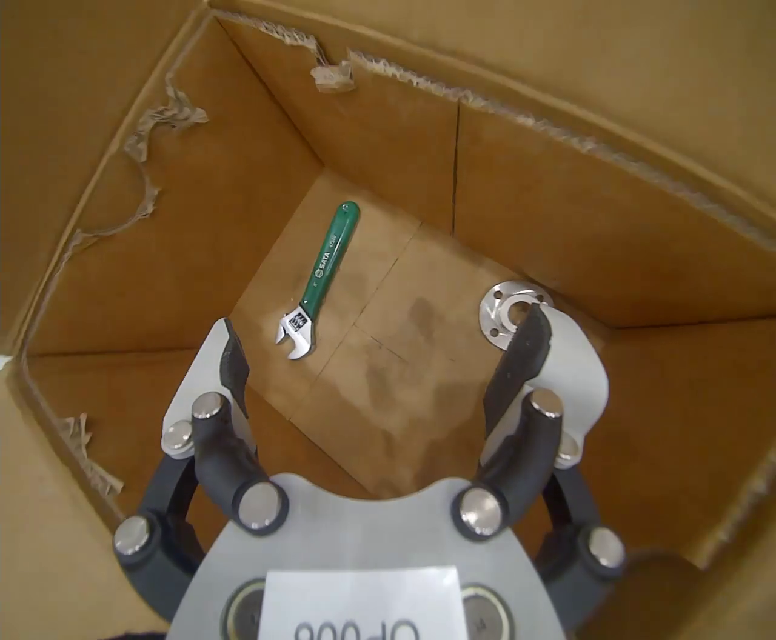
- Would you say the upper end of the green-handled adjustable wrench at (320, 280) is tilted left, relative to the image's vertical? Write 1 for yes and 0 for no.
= 0
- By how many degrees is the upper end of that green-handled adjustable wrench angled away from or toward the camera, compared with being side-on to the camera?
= 1° toward.
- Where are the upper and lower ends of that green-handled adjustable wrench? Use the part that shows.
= (353, 202) and (287, 358)
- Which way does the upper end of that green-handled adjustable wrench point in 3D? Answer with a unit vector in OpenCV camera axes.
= x=0.39, y=-0.92, z=-0.05
